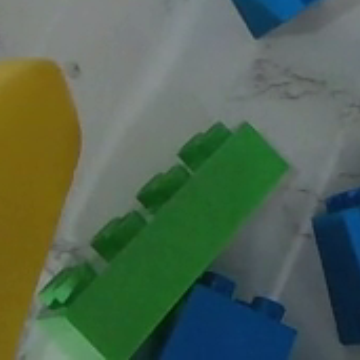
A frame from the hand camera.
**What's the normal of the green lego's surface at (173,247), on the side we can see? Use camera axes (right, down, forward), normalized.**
x=0.31, y=-0.13, z=-0.94

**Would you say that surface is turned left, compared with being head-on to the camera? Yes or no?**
no

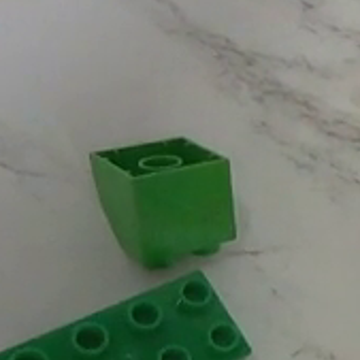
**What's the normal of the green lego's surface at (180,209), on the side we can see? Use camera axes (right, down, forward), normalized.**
x=0.43, y=0.28, z=-0.86

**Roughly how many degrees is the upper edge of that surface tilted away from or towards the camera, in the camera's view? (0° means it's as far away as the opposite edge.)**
20° towards the camera

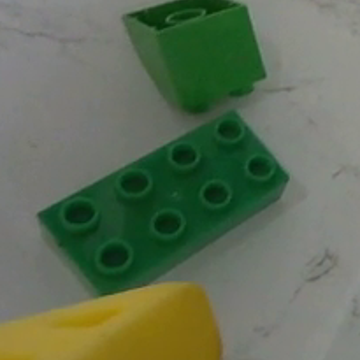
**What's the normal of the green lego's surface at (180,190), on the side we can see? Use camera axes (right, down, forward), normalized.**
x=0.06, y=-0.36, z=-0.93

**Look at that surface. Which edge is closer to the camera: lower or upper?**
the lower edge

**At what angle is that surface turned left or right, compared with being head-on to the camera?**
3° right

